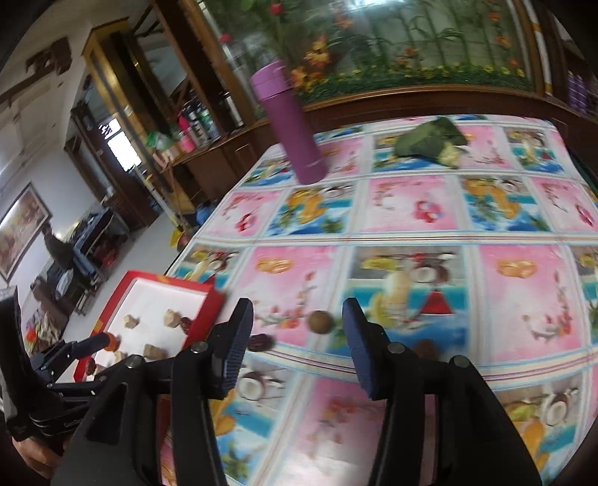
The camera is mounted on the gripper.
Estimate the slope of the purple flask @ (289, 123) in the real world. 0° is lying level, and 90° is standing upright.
88°
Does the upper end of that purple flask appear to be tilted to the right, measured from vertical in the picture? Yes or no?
no
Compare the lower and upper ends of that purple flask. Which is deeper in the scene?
lower
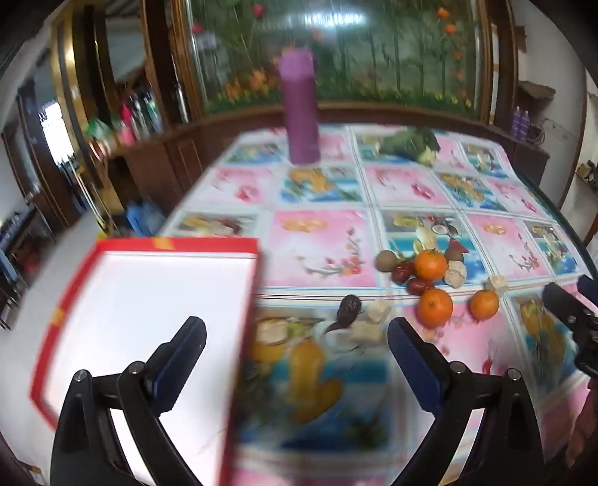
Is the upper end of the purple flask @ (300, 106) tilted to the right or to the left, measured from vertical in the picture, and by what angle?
left by 6°
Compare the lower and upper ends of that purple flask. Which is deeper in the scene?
lower
